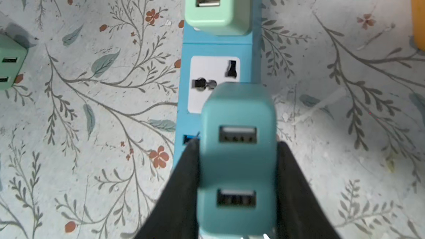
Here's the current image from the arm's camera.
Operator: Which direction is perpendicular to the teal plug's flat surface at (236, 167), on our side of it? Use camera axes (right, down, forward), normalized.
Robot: (-0.16, 0.25, -0.95)
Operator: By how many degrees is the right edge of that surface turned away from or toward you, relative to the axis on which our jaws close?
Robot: 4° toward me
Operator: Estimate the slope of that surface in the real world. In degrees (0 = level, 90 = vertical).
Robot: 12°
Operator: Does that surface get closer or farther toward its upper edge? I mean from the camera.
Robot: closer
